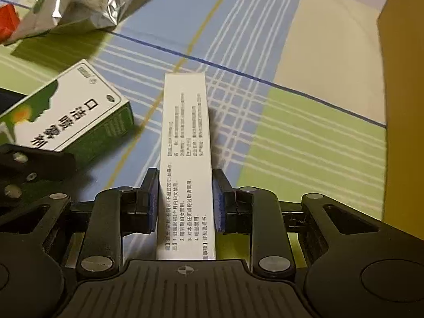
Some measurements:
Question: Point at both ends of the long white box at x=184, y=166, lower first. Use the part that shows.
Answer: x=184, y=259 and x=184, y=73

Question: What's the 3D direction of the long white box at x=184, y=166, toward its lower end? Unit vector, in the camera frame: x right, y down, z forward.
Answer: (0.05, 0.89, -0.44)

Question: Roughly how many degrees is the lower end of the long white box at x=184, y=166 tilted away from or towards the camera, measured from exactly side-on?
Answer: 28° towards.

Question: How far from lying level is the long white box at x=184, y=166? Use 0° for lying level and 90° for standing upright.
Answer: 4°.

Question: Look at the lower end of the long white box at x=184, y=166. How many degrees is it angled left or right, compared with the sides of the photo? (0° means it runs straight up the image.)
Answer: 0°.

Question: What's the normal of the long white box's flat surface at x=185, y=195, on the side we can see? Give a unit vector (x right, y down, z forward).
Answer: (0.05, -0.46, -0.89)

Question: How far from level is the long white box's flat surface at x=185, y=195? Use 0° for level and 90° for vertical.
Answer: 5°.

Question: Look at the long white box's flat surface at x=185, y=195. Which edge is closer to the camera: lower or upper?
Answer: Lower.

